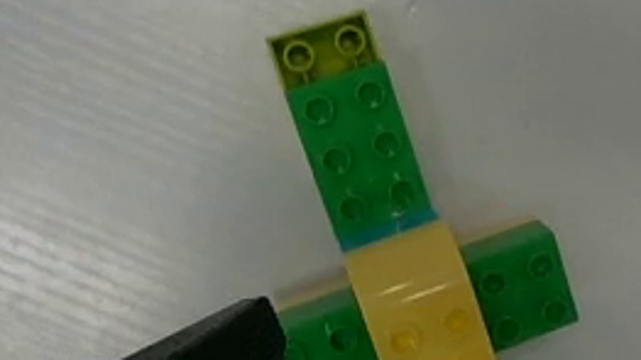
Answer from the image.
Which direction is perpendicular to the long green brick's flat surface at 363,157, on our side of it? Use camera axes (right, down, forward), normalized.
[0.04, 0.06, -1.00]
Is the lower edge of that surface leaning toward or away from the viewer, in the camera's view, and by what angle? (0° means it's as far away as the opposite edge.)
away from the viewer by 2 deg
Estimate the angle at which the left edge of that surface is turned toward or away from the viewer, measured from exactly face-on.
toward the viewer by 5 deg
